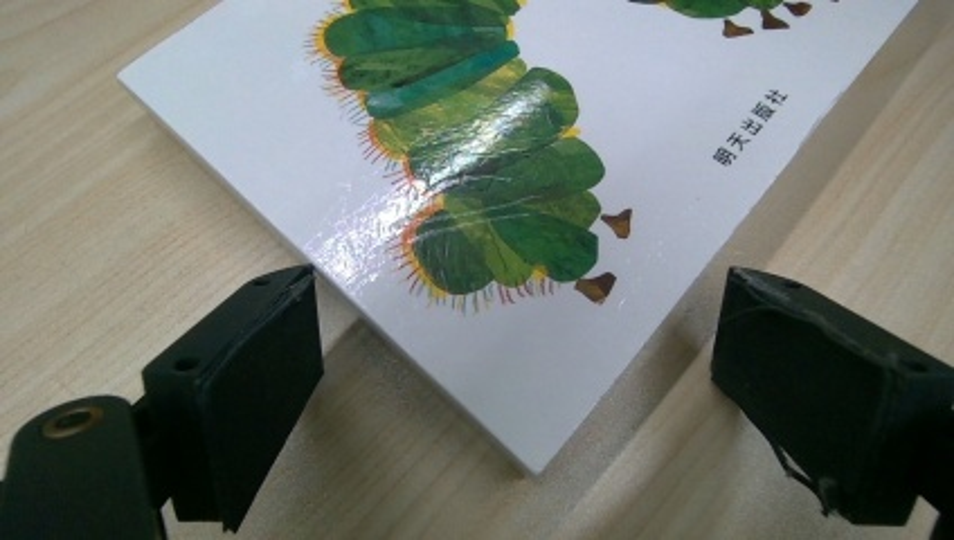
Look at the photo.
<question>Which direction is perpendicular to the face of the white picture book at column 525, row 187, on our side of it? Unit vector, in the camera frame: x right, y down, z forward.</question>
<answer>[-0.04, -0.36, -0.93]</answer>
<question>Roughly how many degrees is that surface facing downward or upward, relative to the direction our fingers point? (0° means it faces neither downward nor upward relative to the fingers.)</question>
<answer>upward by 40 deg</answer>
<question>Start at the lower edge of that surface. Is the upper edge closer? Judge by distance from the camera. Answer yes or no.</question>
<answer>no</answer>
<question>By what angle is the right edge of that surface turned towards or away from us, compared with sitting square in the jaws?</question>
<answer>towards us by 2 deg</answer>
